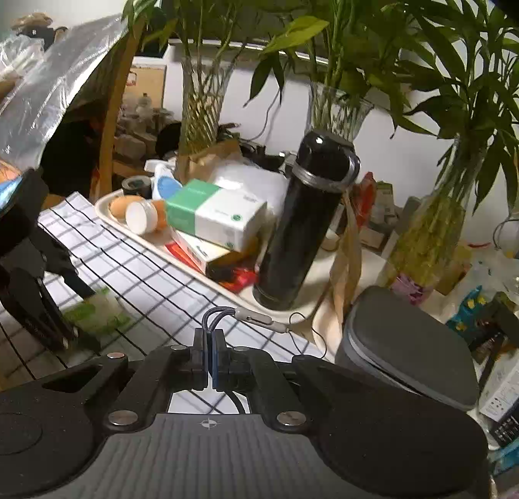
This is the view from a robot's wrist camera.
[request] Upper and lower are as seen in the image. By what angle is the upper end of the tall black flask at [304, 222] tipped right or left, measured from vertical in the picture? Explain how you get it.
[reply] Ends: upper [333, 134]; lower [269, 308]
Result: right by 20°
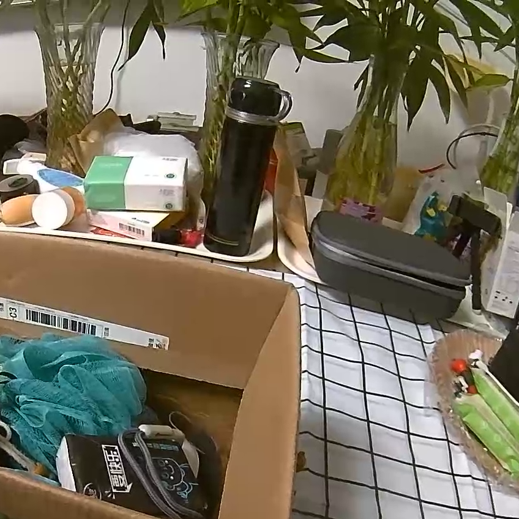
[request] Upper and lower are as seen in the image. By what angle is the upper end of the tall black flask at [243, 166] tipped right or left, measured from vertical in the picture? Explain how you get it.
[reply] Ends: upper [261, 79]; lower [224, 254]
Result: right by 12°
